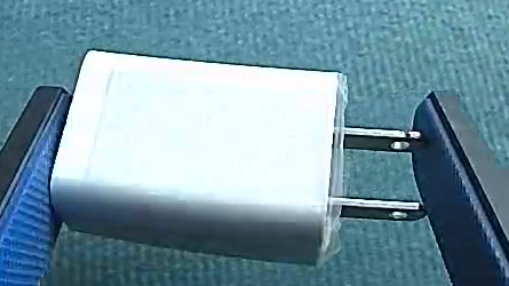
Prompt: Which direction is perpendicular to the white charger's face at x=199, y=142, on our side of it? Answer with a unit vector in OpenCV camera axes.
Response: x=-0.01, y=-0.38, z=-0.92

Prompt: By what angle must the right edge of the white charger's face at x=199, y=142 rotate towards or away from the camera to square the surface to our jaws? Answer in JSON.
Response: {"turn": "away", "degrees": 2}

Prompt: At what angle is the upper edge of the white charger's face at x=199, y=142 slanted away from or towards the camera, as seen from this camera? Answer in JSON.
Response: {"direction": "away", "degrees": 23}

